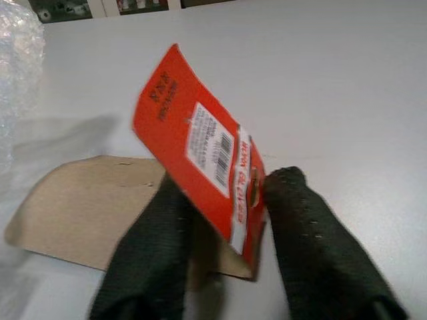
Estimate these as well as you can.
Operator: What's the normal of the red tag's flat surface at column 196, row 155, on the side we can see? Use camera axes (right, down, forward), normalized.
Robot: [0.80, -0.34, -0.49]
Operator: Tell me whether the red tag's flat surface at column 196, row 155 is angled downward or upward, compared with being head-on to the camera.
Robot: Up.
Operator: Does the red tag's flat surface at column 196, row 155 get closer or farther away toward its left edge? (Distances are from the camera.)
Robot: Closer.
